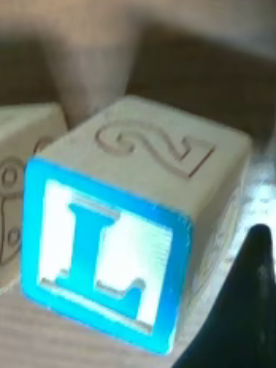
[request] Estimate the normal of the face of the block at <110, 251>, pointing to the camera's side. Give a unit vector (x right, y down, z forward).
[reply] [-0.47, 0.41, -0.78]
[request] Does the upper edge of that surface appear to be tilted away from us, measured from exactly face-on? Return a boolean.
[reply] False
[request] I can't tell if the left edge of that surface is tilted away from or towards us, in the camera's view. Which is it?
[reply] Away.
